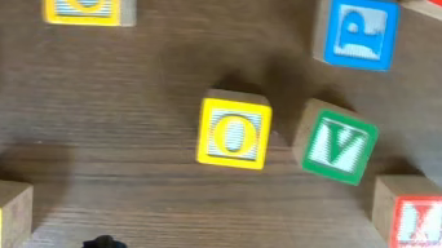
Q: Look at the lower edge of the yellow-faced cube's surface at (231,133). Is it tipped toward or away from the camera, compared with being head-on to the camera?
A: Away from the camera.
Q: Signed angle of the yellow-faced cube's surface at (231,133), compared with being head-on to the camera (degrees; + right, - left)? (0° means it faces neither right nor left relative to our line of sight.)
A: -1
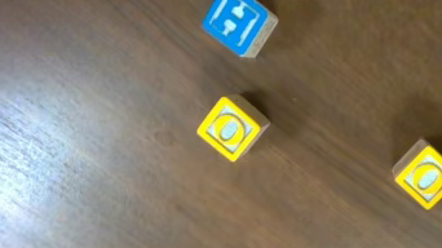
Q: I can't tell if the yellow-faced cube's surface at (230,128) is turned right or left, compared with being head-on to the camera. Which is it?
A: Left.
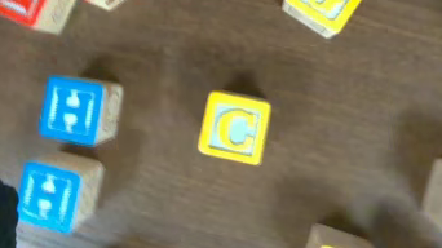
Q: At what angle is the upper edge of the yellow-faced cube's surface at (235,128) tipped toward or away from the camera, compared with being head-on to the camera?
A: Toward the camera by 8 deg.
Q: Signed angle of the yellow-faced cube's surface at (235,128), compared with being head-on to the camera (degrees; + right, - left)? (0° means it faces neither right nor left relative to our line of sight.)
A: -5
